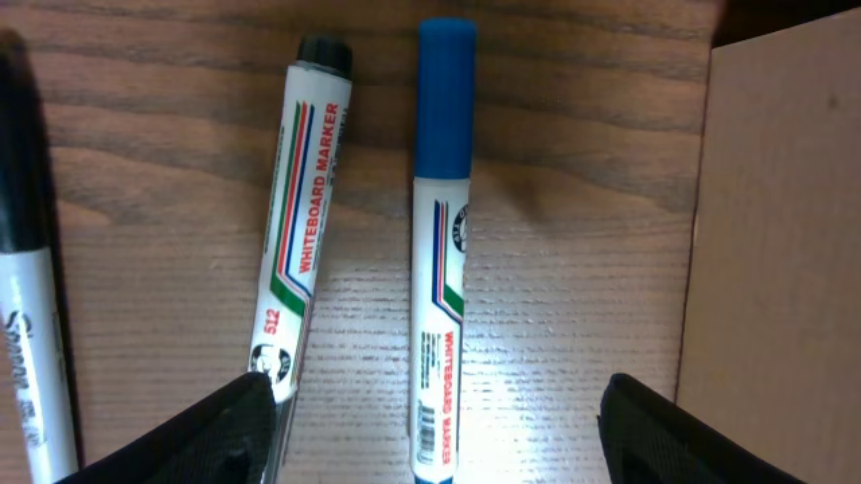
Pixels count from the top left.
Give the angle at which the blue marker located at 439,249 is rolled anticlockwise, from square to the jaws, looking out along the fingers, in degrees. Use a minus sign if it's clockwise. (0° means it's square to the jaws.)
-2
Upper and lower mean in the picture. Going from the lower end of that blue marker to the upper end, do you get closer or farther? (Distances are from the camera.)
closer
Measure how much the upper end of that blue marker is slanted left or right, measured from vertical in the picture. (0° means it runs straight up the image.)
right by 2 deg
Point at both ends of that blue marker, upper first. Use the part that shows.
449,19 and 429,483
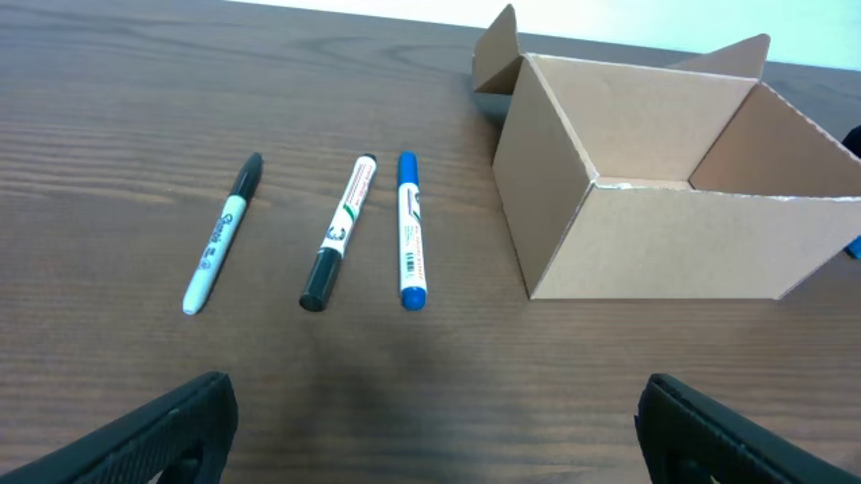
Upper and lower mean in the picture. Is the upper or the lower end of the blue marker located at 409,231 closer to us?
lower
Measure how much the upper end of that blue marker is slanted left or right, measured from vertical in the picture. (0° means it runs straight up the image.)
left by 3 deg
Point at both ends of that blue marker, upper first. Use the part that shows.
406,152 and 413,310
